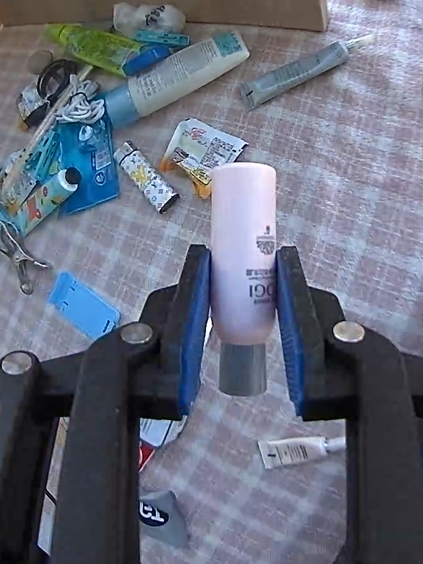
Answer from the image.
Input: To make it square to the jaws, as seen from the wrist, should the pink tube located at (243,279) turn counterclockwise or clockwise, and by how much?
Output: Turn it 1° counterclockwise
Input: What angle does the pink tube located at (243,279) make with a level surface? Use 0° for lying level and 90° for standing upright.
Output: 11°
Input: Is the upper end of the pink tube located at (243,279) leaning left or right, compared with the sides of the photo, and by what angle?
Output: 1° right
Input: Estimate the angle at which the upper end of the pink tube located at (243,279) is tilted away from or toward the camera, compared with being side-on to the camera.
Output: 9° toward the camera
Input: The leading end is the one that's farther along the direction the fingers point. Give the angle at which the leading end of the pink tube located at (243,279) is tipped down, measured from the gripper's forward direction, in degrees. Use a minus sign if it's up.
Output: -65
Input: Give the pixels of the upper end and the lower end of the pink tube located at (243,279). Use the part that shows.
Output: (245,161) and (242,396)
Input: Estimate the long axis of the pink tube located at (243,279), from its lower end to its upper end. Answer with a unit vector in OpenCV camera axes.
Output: (0.01, -0.99, -0.14)
